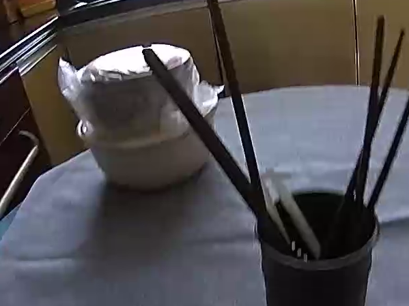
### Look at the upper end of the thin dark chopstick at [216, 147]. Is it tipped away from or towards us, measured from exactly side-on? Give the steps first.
Ends: upper [144, 48]; lower [285, 248]
Axis, lower to upper (right, down, forward): (-0.57, -0.80, -0.16)
Result: Towards us

